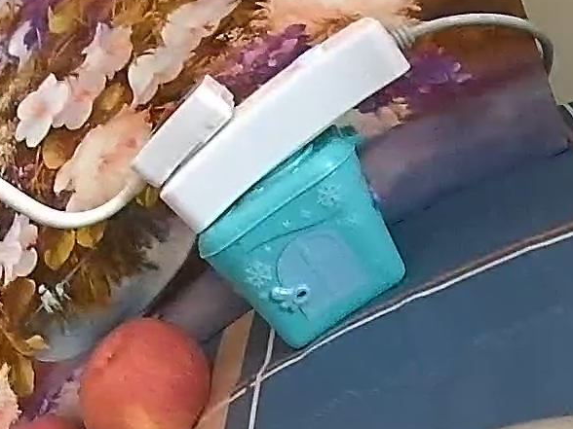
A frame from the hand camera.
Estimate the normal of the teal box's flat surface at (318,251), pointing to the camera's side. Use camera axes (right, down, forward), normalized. [0.10, 0.34, -0.94]
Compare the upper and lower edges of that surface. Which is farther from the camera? the lower edge
